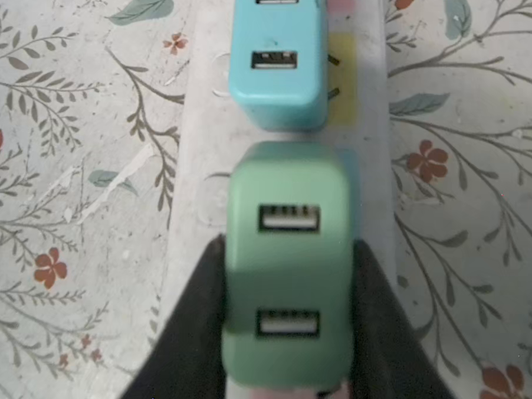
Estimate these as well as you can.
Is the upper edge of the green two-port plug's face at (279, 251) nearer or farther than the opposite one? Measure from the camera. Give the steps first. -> Normal (right, down, forward): [-0.07, 0.16, -0.99]
Result: nearer
